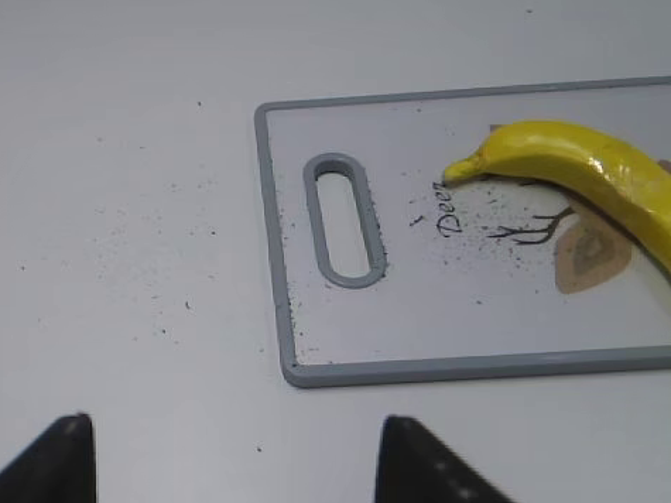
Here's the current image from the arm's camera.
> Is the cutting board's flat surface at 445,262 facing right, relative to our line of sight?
Yes.
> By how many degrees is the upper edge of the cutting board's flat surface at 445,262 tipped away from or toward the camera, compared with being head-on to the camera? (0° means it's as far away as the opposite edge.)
Away by 39°.
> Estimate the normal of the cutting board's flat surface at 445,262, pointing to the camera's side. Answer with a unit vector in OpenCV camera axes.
(0.08, -0.63, -0.77)
